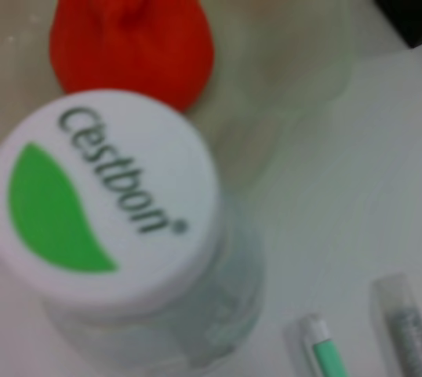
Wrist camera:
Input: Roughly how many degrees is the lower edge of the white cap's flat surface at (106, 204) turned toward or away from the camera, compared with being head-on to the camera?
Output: toward by 15 deg
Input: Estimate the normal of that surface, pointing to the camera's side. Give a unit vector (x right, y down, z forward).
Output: x=-0.01, y=-0.28, z=-0.96
